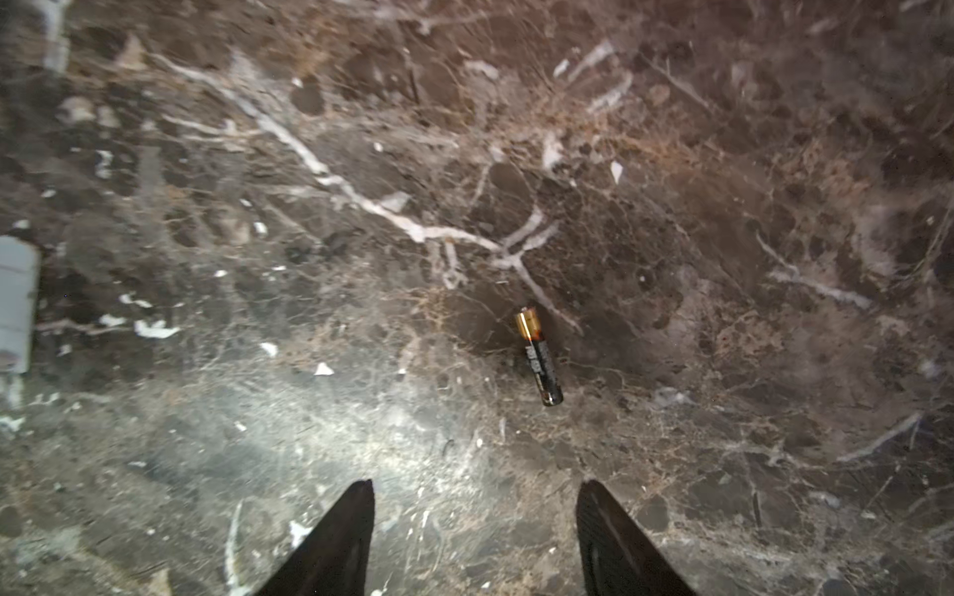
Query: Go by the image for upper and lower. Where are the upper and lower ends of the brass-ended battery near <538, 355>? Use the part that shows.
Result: <523, 308> and <554, 405>
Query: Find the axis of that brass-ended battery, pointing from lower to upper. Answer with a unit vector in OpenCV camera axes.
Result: x=-0.33, y=-0.94, z=-0.09
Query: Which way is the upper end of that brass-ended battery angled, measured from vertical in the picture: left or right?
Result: left
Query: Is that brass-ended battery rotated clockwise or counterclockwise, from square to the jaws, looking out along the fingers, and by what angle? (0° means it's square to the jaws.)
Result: counterclockwise by 20 degrees
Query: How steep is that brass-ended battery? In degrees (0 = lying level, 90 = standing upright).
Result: 3 degrees
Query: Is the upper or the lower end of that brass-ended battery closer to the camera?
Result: upper
